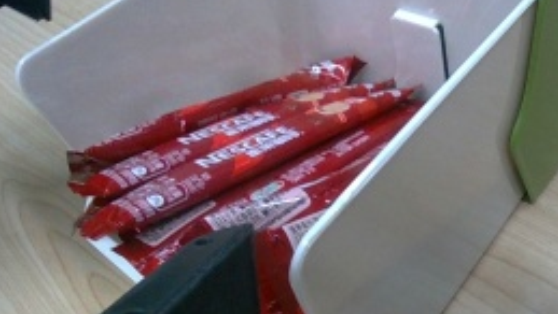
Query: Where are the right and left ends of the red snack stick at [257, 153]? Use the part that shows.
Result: [410, 85] and [81, 232]
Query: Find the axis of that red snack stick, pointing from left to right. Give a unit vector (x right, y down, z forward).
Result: [0.83, -0.40, 0.39]
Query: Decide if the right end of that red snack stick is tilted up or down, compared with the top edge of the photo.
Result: up
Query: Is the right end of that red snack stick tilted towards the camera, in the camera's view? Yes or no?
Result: no
